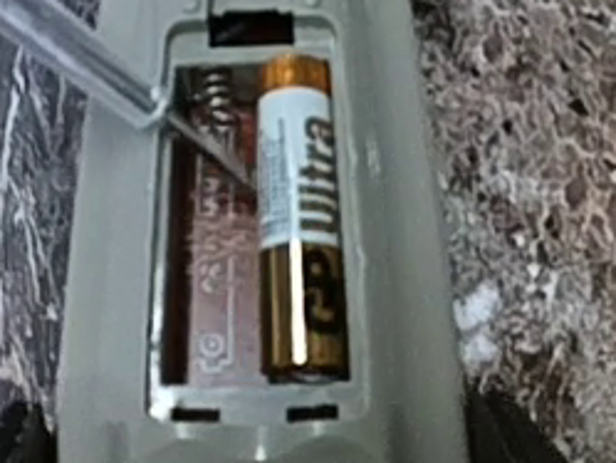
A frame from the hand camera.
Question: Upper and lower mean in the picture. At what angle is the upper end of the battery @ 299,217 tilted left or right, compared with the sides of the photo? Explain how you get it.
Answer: Ends: upper 292,53; lower 305,381
Result: left by 2°

